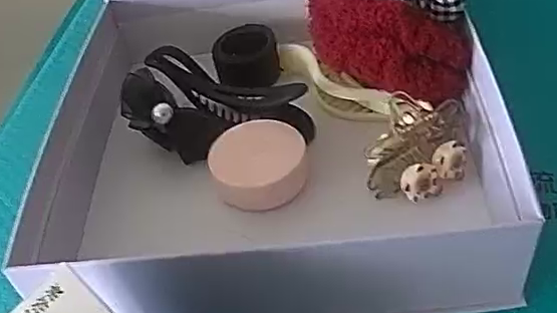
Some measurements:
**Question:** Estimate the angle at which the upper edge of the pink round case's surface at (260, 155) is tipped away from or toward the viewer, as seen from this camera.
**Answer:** 45 deg away from the viewer

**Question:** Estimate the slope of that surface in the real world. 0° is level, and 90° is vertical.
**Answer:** 2 deg

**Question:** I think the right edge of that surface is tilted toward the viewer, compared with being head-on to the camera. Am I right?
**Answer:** yes

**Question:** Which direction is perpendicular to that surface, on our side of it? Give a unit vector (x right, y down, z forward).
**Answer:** x=-0.14, y=-0.69, z=-0.71

